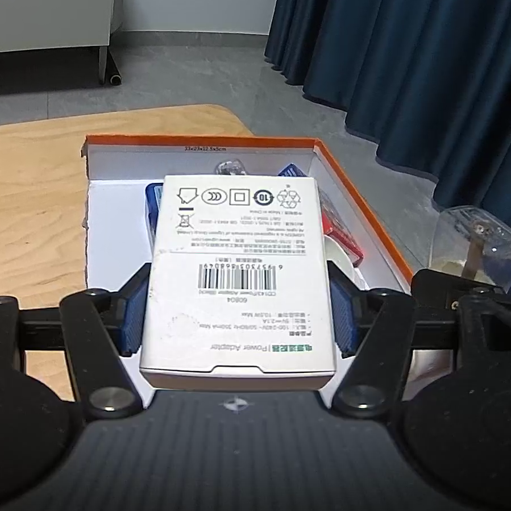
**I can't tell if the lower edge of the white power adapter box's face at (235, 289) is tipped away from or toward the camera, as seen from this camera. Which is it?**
toward

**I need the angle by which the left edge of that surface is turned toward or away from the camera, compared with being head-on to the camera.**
toward by 1°

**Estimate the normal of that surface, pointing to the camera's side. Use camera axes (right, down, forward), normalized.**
[0.05, -0.47, -0.88]

